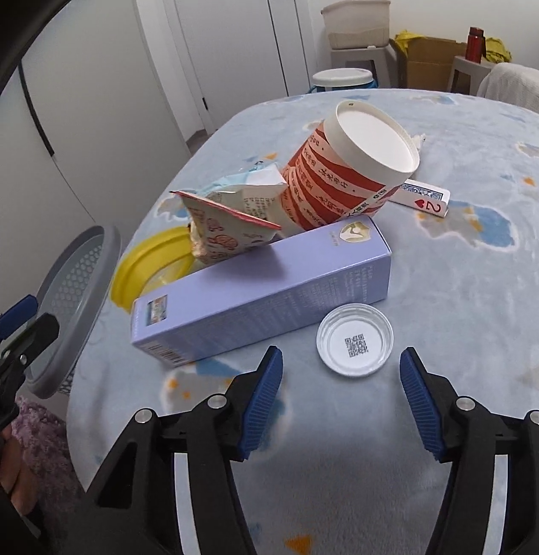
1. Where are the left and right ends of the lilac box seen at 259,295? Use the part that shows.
133,345 and 389,248
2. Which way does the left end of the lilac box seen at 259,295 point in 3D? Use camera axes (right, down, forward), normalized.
[-0.92, 0.35, 0.16]
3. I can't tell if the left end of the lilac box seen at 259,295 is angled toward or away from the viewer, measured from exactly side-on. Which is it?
away from the viewer
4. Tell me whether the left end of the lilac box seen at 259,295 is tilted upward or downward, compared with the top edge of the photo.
downward
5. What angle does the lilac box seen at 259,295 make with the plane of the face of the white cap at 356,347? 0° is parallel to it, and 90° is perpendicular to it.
1 degree
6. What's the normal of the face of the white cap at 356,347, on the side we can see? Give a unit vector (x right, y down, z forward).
[-0.32, -0.57, -0.75]
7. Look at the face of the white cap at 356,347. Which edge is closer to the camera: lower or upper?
the lower edge
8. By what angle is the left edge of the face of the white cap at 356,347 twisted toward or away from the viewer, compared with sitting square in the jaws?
away from the viewer by 6 degrees
